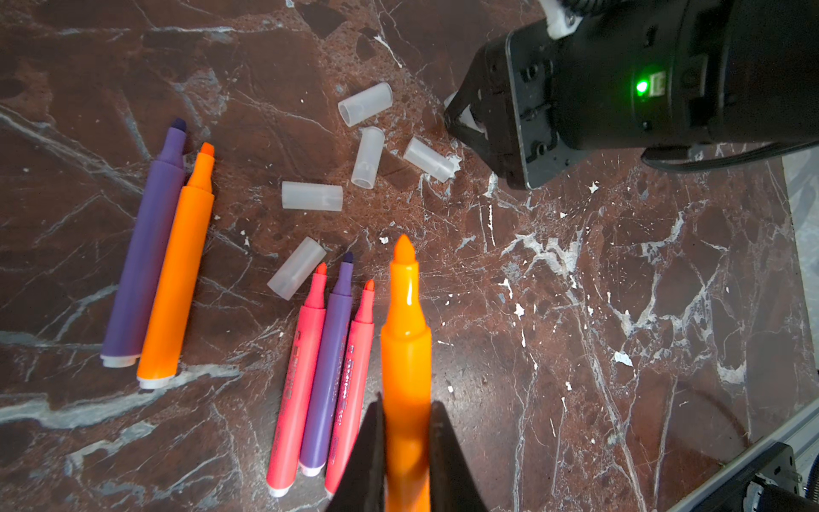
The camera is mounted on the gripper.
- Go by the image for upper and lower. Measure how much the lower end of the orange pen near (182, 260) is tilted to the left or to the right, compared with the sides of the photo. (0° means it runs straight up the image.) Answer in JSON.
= {"direction": "left", "degrees": 13}
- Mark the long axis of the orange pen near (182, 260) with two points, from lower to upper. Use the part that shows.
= (152, 389) and (210, 144)
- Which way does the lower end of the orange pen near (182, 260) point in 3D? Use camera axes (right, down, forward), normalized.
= (-0.14, 0.98, -0.14)
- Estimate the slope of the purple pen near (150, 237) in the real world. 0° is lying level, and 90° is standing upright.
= 1°
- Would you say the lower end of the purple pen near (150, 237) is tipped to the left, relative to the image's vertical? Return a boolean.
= true
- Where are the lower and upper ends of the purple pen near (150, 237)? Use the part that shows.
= (117, 367) and (180, 118)
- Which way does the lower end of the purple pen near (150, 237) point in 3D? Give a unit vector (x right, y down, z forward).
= (-0.14, 0.98, -0.13)
